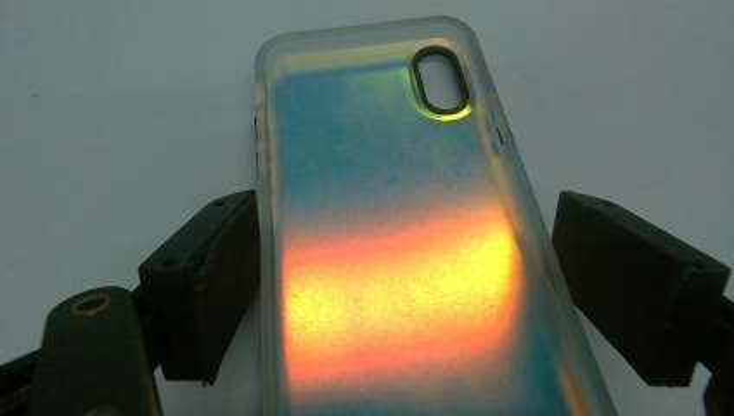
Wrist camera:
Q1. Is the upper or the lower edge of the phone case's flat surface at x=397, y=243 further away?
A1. the upper edge

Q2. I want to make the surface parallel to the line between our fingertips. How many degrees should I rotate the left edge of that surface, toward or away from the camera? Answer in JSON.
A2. {"turn": "none", "degrees": 0}

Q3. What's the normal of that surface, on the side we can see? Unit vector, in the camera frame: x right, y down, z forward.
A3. (0.00, -0.43, -0.90)

